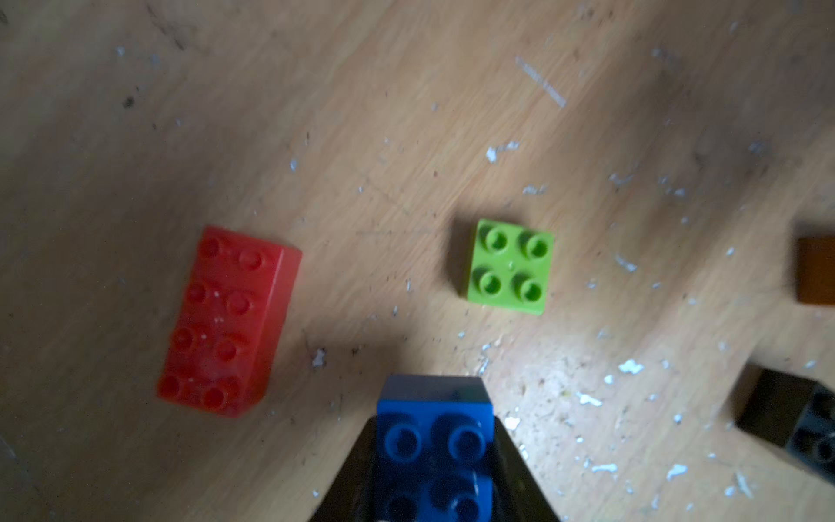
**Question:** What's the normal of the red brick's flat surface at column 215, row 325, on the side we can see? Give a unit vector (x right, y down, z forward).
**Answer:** [0.02, -0.06, -1.00]

